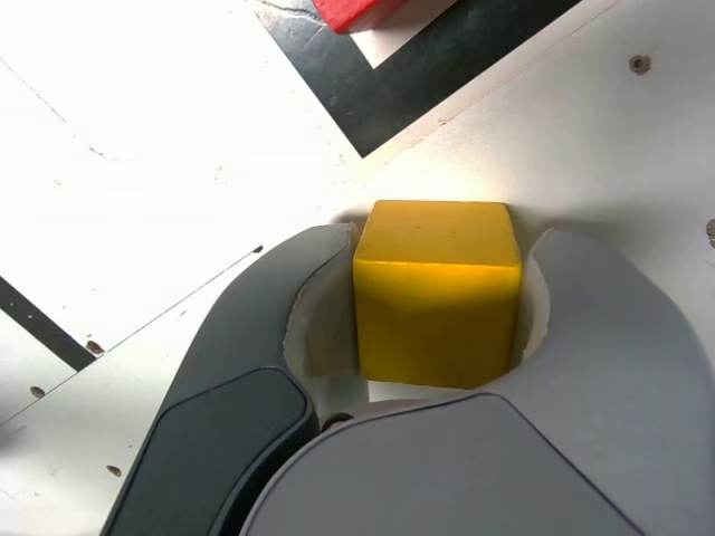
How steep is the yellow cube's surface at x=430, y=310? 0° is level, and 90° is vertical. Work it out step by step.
Normal (right, down, forward): x=-0.20, y=0.45, z=-0.87
Up: x=-0.20, y=0.50, z=-0.85
Result: 3°

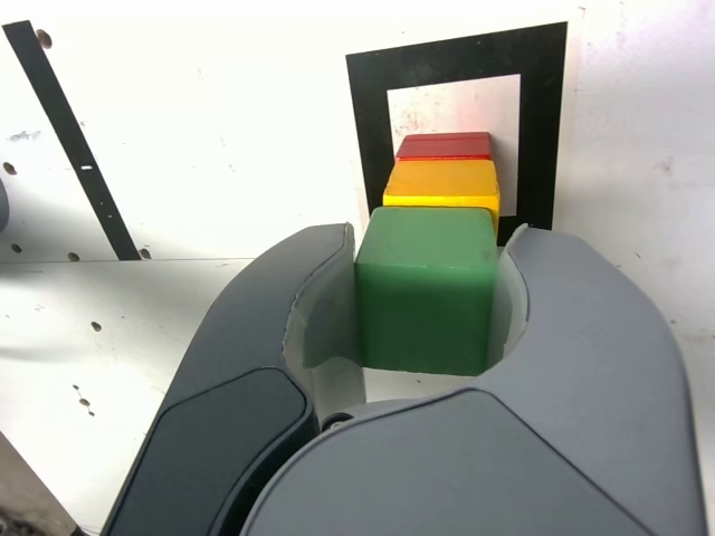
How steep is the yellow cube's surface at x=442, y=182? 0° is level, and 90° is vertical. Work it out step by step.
Normal (right, down, forward): x=-0.10, y=-0.87, z=-0.49
Up: x=-0.21, y=0.52, z=-0.83
Result: 88°

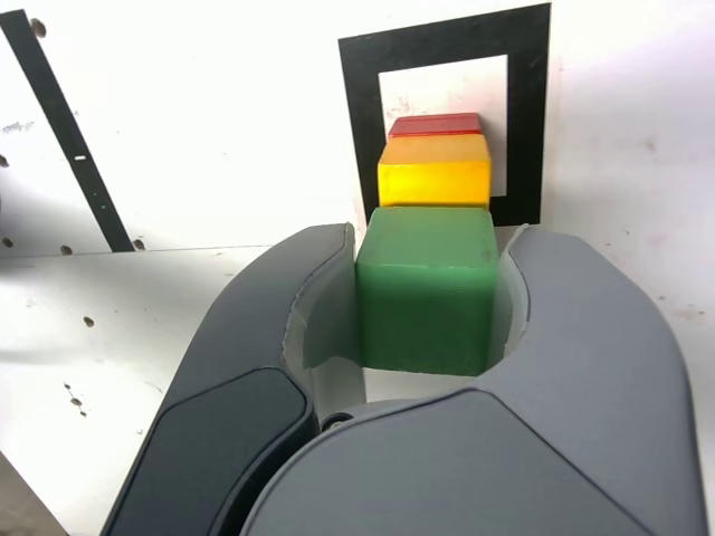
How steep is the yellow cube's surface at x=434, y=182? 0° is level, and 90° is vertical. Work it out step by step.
Normal (right, down, forward): x=-0.21, y=0.21, z=-0.96
Up: x=-0.19, y=0.50, z=-0.84
Result: 18°

